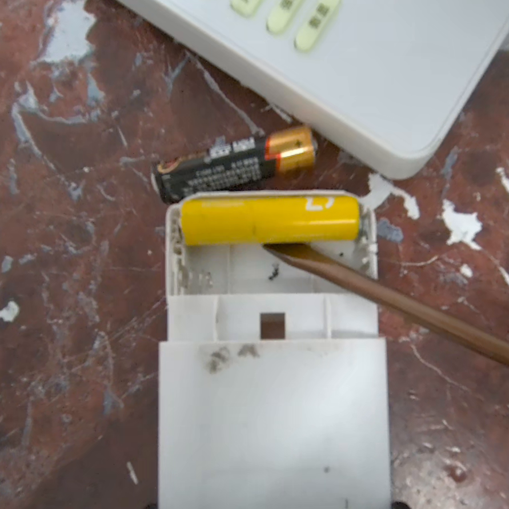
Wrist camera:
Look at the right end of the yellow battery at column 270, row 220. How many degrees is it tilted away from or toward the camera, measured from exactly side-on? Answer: toward by 1 degree
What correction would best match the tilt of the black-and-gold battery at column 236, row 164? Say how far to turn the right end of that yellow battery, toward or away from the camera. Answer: turn it toward the camera by 2 degrees
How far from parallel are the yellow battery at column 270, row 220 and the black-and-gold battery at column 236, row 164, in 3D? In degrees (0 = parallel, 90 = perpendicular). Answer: 12 degrees
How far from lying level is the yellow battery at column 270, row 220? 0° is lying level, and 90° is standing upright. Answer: 2 degrees
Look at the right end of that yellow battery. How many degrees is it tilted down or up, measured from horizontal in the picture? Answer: up by 1 degree
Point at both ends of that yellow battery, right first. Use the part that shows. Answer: column 360, row 219 and column 180, row 222
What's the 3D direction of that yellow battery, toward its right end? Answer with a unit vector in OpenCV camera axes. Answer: [1.00, -0.02, -0.06]
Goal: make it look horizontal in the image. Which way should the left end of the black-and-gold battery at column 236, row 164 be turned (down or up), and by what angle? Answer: turn it up by 15 degrees
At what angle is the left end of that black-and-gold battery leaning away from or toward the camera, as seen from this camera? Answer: away by 6 degrees
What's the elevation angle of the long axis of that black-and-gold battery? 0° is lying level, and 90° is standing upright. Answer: 3 degrees
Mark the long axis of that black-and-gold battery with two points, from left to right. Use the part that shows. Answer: column 154, row 186 and column 316, row 142
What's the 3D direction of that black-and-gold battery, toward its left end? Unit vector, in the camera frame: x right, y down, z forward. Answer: [-0.97, 0.23, 0.11]
